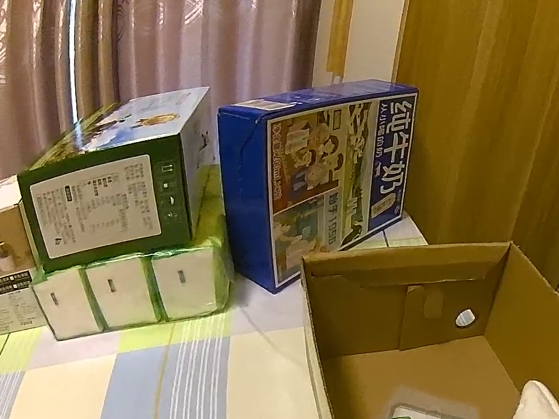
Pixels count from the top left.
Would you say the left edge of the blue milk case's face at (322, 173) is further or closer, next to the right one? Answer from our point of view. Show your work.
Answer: Normal (right, down, forward): (0.65, 0.28, -0.70)
Result: closer
